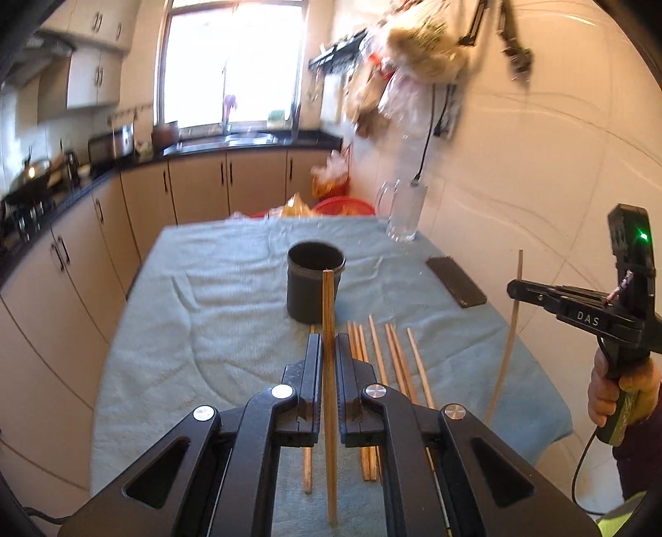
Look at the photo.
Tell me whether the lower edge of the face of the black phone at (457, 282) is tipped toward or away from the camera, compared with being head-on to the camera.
Toward the camera.
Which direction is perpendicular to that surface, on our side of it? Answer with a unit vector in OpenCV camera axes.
(0.06, -0.81, -0.59)
